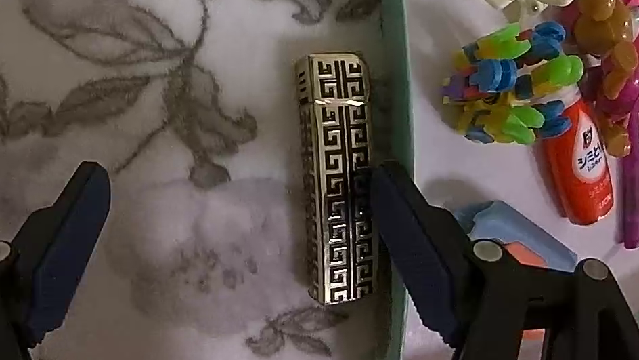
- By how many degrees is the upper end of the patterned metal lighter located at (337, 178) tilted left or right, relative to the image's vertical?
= 3 degrees left
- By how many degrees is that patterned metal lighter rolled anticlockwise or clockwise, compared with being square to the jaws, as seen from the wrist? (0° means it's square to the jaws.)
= 3 degrees anticlockwise
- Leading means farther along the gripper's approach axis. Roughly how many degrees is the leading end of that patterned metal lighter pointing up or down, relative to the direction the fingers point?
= 62 degrees up
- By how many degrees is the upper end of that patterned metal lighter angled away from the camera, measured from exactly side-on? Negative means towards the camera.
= -4
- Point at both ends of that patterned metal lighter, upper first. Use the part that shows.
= (329, 53) and (340, 303)
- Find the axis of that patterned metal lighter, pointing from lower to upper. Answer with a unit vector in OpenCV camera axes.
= x=-0.06, y=-1.00, z=-0.07
